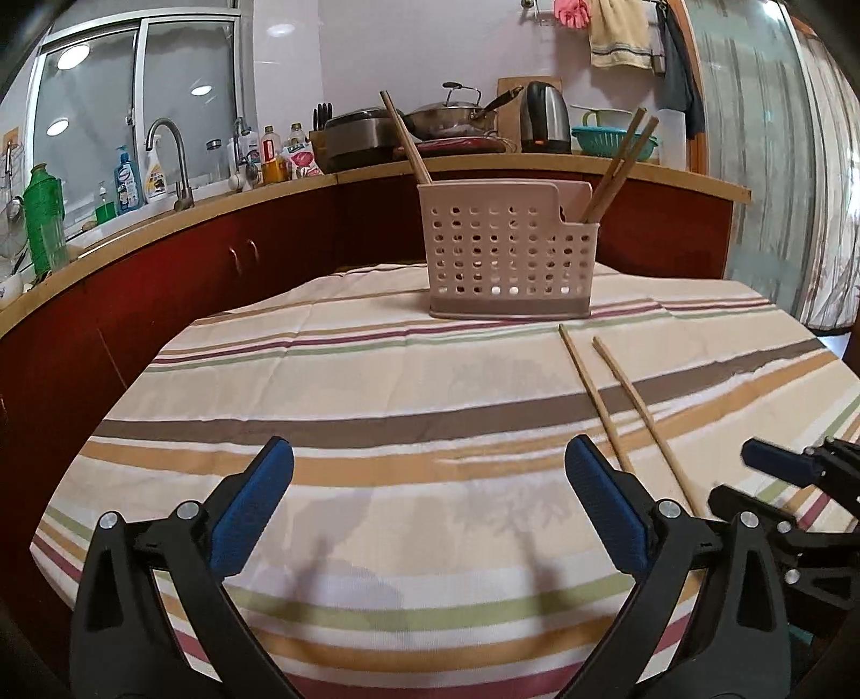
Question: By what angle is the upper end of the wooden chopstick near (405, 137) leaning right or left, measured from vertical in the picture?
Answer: 25 deg left.

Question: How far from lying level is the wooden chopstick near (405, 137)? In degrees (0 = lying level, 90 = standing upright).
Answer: 72 deg.

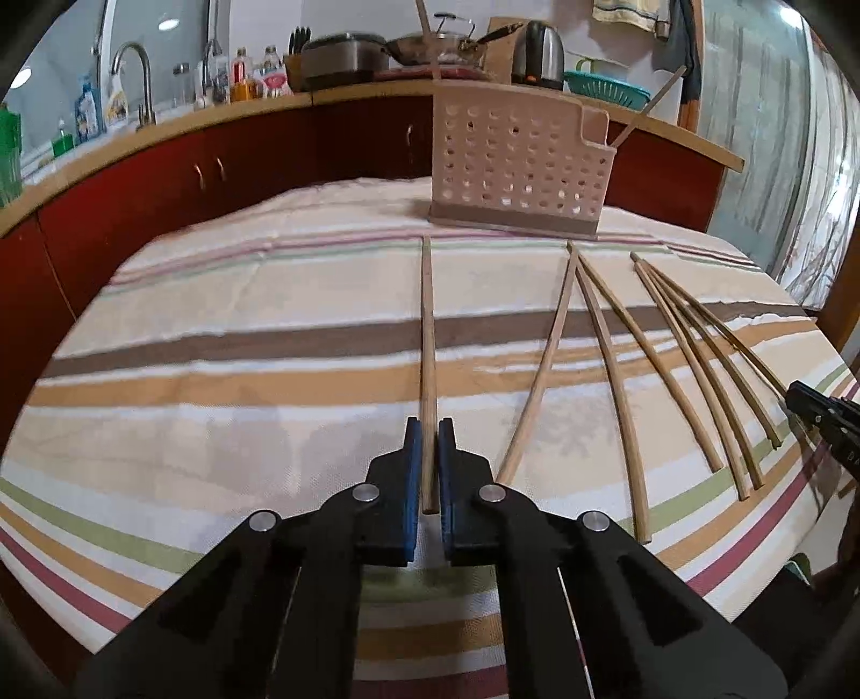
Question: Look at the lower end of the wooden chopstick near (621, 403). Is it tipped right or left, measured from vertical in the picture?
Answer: Right.

